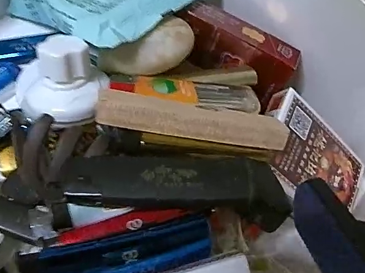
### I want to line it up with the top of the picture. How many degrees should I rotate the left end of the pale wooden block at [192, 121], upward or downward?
Turn it 10 degrees down.

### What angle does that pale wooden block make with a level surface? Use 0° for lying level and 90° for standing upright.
7 degrees.

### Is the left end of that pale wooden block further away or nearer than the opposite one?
Nearer.

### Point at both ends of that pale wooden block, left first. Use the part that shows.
[97, 104] and [287, 137]

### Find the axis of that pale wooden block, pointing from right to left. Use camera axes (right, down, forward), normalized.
(-0.95, -0.16, -0.27)

